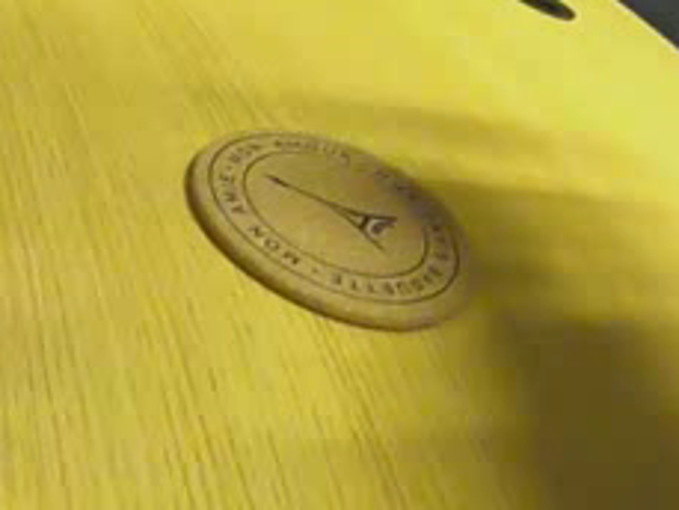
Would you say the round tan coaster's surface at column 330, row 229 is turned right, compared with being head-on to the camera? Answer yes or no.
yes

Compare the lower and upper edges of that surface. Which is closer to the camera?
lower

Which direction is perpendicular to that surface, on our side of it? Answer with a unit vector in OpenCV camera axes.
x=0.38, y=-0.72, z=-0.58

